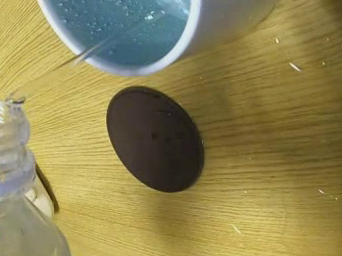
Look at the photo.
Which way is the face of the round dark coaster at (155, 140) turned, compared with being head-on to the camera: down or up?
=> down
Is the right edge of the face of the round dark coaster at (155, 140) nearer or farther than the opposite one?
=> nearer
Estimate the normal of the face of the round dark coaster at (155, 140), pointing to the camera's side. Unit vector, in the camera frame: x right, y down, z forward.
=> (-0.52, 0.37, -0.77)
